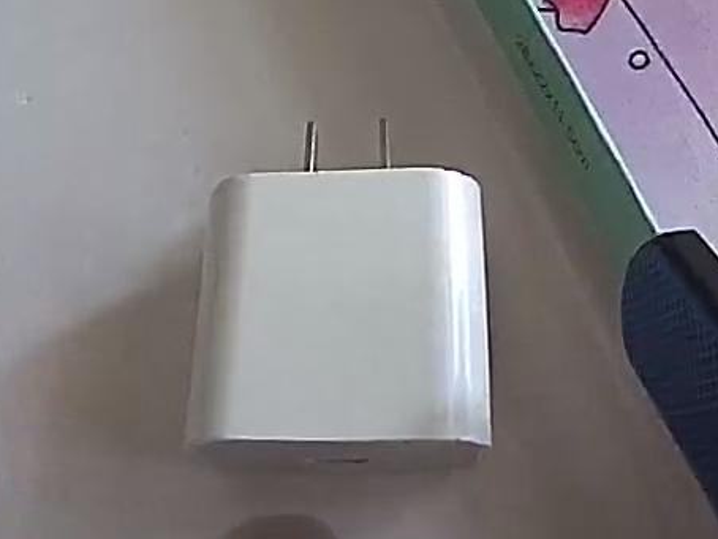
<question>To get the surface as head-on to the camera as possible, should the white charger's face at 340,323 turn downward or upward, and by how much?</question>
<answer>turn it down by 19°</answer>
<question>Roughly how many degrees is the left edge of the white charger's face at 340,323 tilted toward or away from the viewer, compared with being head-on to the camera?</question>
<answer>away by 4°</answer>
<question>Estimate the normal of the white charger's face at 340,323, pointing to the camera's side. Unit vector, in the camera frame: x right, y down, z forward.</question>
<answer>(-0.05, -0.38, -0.93)</answer>
